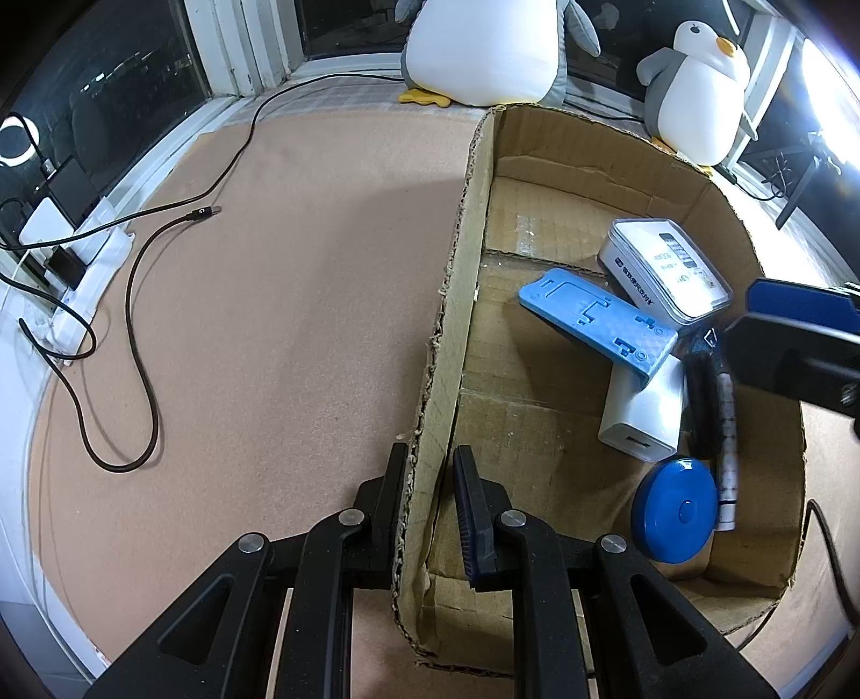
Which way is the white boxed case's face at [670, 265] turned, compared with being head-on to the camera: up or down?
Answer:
up
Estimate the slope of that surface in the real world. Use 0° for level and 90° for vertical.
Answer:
4°
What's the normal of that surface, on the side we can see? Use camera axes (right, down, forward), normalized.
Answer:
[0.01, -0.49, -0.87]
